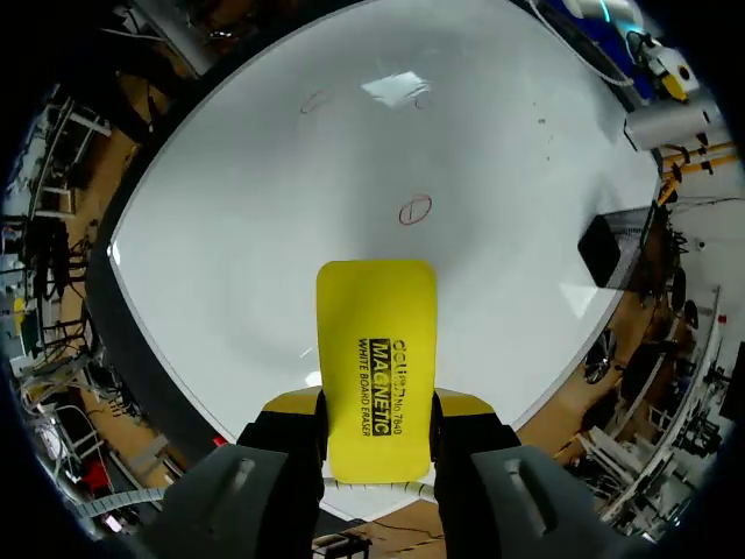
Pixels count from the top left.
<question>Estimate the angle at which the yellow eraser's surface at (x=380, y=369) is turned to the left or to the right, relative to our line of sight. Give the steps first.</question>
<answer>Normal (right, down, forward): (0.02, -0.07, -1.00)
Result: 3° to the right</answer>
